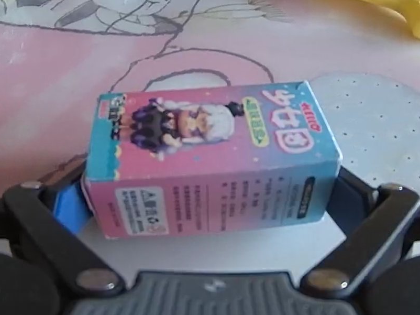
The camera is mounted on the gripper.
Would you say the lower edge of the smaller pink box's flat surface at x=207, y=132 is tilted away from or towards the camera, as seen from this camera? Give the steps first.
Normal (right, down, forward): x=-0.03, y=-0.60, z=-0.80
Result: towards
